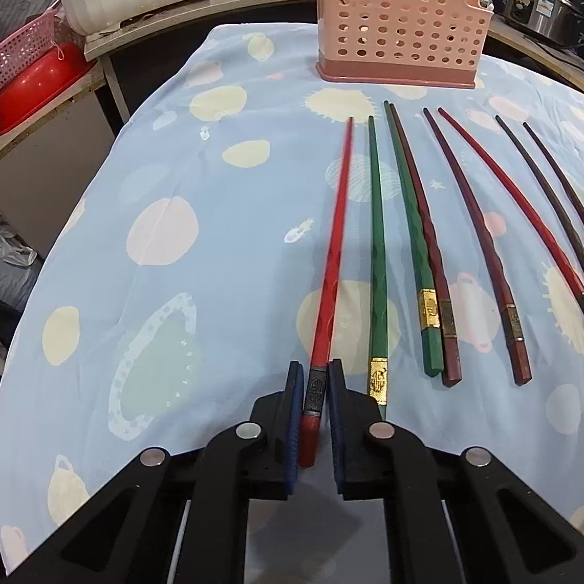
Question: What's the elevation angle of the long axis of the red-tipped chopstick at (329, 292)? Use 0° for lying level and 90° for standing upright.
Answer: 1 degree.

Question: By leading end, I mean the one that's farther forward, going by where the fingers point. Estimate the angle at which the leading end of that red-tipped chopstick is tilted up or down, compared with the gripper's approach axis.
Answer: Up by 43 degrees.

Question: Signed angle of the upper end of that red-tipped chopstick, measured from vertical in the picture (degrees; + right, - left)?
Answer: 8

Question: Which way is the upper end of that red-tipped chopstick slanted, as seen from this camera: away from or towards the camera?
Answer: Away.

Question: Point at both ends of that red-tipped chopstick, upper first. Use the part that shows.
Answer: (351, 117) and (304, 467)

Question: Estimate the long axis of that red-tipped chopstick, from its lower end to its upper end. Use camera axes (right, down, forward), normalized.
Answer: [0.18, -0.85, 0.50]

